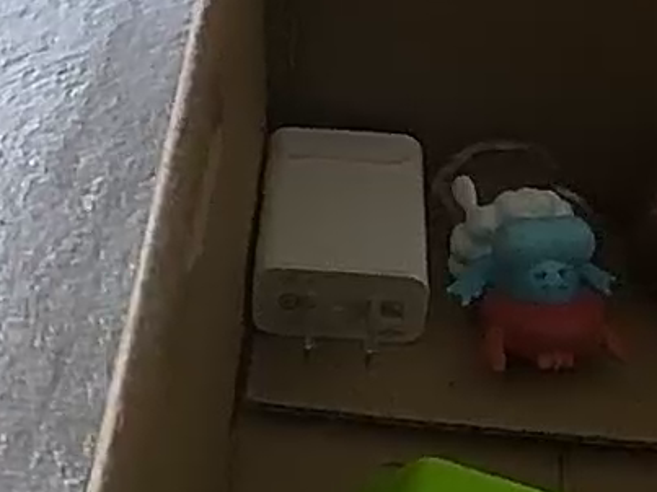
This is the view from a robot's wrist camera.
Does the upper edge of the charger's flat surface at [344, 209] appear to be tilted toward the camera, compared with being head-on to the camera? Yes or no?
no

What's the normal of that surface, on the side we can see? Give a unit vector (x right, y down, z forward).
(0.09, -0.64, -0.76)

